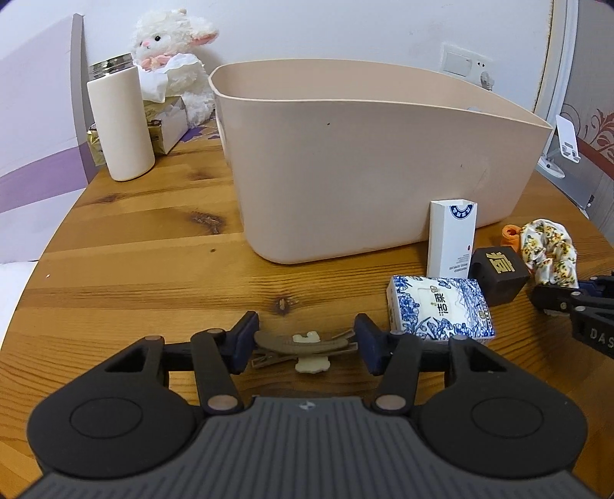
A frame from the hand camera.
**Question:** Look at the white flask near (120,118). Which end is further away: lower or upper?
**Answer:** lower

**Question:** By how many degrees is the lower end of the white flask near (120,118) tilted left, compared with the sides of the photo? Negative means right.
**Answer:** -11

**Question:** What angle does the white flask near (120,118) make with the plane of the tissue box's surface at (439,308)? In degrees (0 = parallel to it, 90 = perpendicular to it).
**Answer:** 87°

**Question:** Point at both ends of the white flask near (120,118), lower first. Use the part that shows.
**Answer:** (134,177) and (110,58)

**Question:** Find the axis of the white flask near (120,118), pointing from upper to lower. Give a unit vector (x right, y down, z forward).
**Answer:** [-0.06, 0.72, 0.70]

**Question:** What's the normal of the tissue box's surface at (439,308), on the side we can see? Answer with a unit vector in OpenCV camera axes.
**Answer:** [0.02, -0.69, -0.73]

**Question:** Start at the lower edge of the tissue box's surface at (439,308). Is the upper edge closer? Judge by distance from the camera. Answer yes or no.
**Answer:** no

